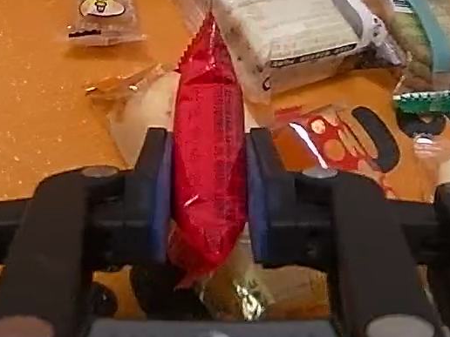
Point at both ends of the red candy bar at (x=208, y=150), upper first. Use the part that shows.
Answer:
(x=212, y=14) and (x=204, y=285)
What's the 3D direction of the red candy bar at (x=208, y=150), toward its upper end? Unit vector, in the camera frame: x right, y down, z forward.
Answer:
x=0.01, y=-0.82, z=0.57
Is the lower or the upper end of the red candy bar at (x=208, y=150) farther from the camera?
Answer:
upper
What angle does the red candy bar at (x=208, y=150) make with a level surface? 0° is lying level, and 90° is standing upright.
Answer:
1 deg
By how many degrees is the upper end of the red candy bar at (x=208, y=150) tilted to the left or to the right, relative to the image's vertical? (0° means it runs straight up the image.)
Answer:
2 deg right
